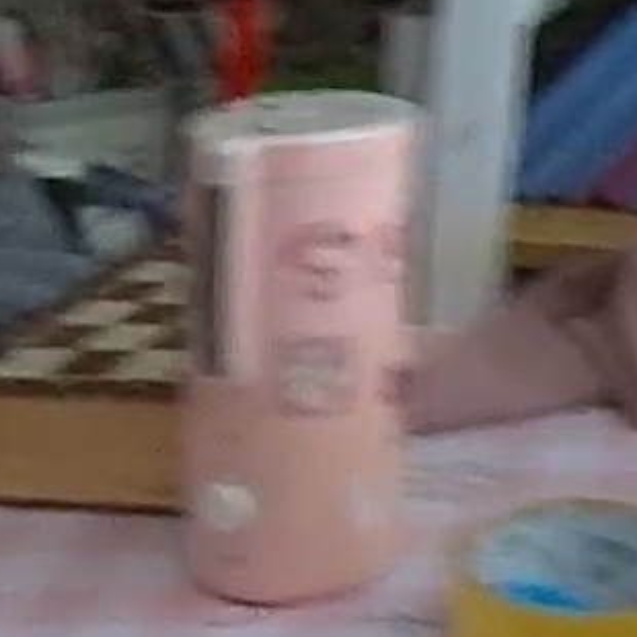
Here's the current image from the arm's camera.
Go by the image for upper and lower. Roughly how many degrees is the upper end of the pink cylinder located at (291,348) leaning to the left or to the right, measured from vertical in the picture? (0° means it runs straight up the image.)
To the right by 2 degrees
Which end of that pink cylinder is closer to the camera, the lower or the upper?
The upper end
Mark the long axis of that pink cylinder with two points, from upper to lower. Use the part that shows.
(311,93) and (289,603)
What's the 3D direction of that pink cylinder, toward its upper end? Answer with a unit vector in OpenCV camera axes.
[0.01, -0.95, -0.30]
